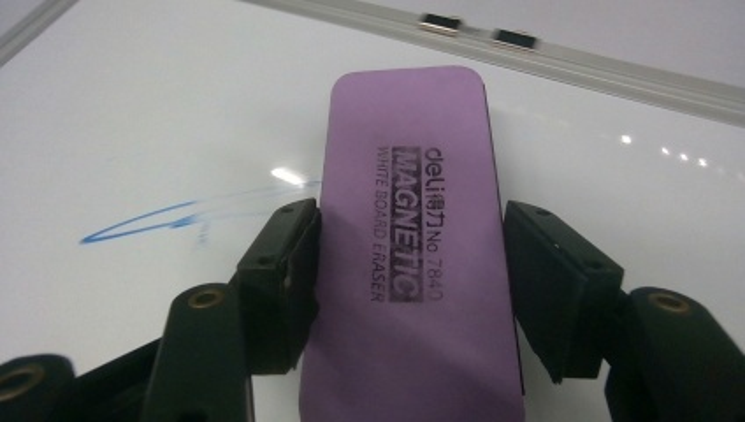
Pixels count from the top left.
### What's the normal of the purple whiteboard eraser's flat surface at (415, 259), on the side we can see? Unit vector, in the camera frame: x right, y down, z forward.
(-0.12, -0.40, -0.91)

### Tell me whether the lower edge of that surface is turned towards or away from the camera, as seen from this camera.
Towards

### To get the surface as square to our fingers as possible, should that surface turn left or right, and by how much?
Turn it 10 degrees right

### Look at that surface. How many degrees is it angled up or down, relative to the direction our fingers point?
42 degrees up

